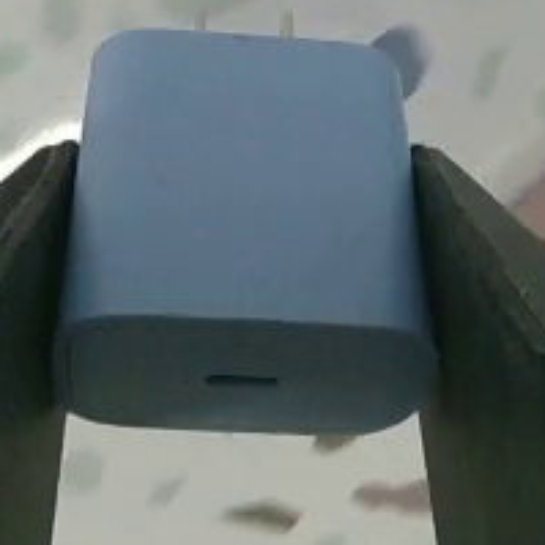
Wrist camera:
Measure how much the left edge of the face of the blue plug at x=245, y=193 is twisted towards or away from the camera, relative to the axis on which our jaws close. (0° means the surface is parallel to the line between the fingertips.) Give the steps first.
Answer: Normal (right, down, forward): (0.09, -0.47, -0.88)
Line between the fingertips: (1.00, 0.00, 0.01)
Result: 5° towards the camera
